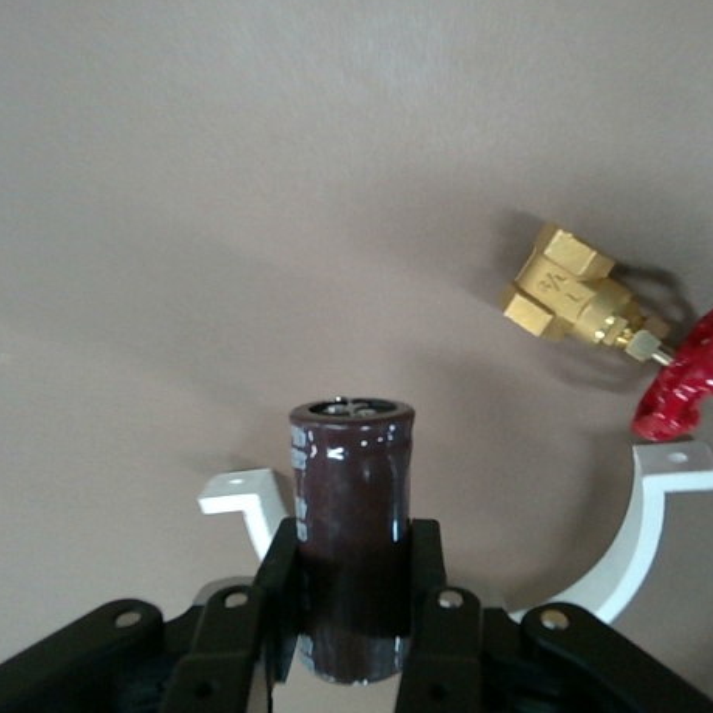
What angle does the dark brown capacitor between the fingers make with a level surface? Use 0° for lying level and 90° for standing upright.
13 degrees
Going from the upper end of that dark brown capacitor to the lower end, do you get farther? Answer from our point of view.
yes
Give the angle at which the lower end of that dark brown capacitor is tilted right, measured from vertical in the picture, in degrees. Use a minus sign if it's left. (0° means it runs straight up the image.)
1
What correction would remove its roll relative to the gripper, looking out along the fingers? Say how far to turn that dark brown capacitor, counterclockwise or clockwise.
0 degrees
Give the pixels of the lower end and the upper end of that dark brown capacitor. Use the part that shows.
[355, 683] and [349, 399]
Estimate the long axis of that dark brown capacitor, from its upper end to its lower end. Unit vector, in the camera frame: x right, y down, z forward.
[0.02, 1.00, 0.08]
